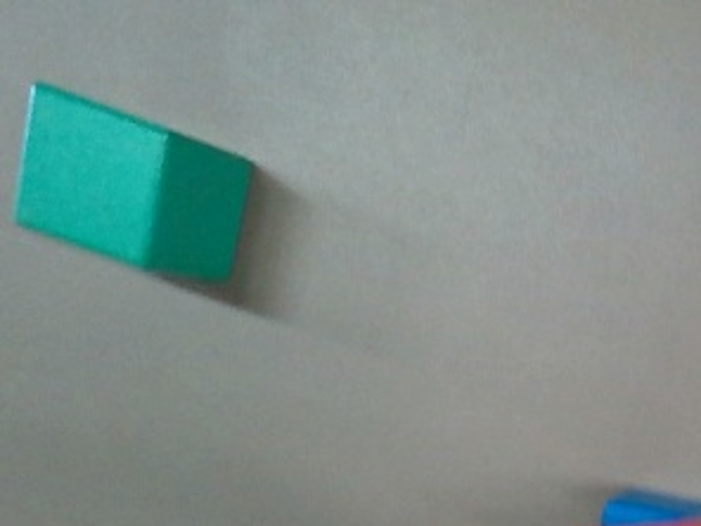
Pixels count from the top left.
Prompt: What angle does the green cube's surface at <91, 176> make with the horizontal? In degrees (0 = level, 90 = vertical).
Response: 2°

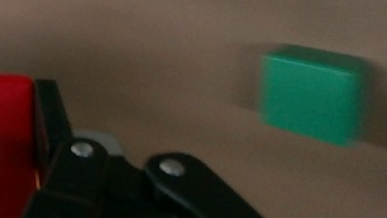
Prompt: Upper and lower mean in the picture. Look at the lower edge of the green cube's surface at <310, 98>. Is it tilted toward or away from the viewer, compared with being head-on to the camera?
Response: away from the viewer

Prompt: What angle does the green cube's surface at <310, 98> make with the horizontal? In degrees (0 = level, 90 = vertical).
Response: 2°

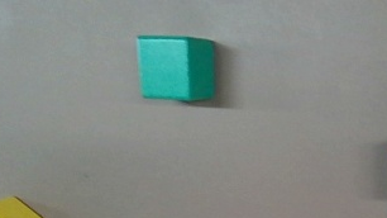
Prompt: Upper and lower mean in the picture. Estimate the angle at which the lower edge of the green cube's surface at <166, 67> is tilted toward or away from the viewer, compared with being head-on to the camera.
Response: 0°

